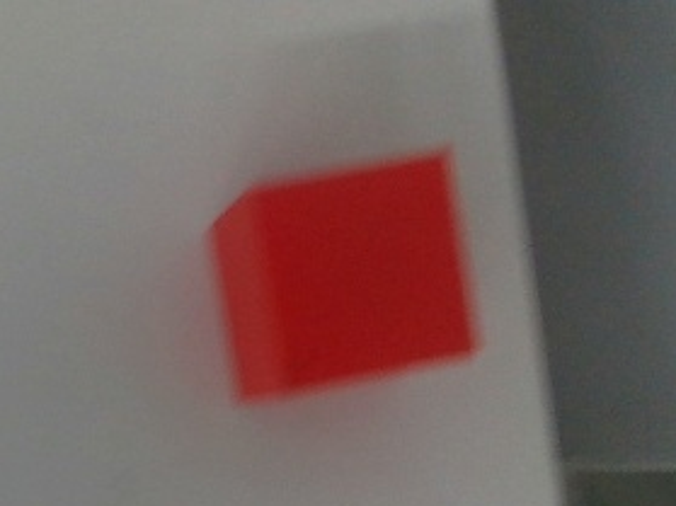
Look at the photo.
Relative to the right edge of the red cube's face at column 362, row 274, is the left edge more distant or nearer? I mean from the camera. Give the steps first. Normal (right, down, forward): [0.32, -0.13, -0.94]
Result: nearer
